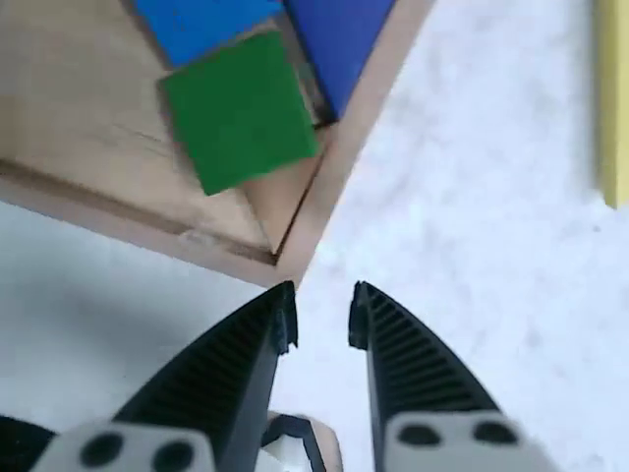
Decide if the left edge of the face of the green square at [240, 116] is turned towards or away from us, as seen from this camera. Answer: away from us
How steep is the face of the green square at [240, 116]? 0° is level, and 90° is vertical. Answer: 4 degrees
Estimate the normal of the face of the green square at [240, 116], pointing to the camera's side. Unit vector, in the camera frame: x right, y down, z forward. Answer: x=-0.12, y=0.43, z=-0.89
